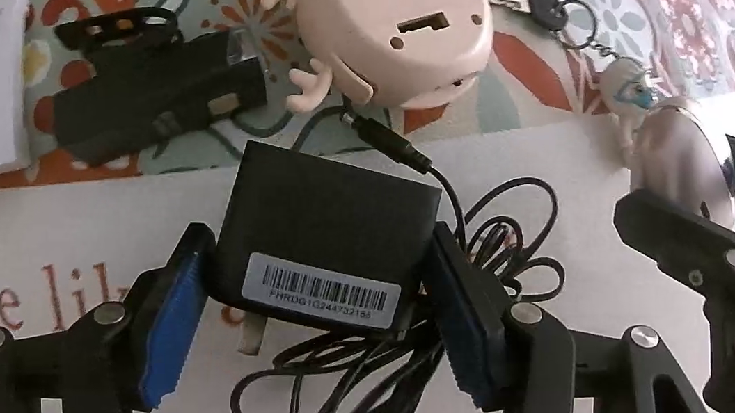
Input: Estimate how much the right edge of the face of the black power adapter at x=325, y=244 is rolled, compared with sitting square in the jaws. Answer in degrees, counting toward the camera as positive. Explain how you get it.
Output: Normal (right, down, forward): (0.18, -0.10, -0.98)
Line between the fingertips: (0.99, -0.01, 0.13)
Result: -3
